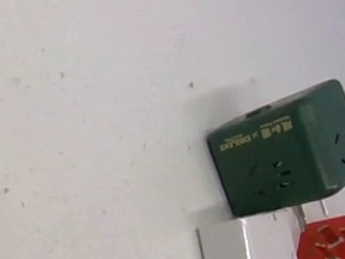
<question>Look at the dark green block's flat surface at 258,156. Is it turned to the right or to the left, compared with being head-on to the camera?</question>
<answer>To the left.</answer>
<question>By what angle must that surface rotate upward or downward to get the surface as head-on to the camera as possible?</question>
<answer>Turn it 15° upward.</answer>
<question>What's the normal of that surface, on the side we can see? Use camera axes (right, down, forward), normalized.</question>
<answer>(-0.44, 0.21, -0.87)</answer>
